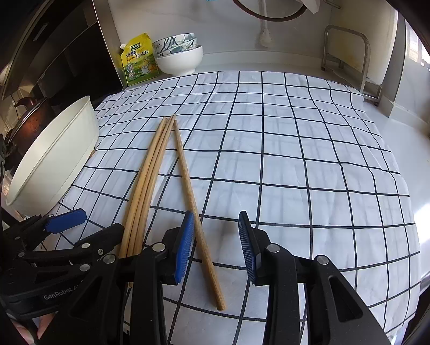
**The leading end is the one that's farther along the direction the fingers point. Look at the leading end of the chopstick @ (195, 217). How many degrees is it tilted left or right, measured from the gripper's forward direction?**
left by 20°

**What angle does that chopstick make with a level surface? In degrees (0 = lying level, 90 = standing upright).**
1°

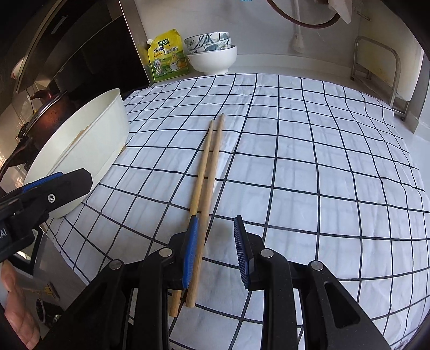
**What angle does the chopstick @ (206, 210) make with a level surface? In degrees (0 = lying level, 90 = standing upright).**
0°

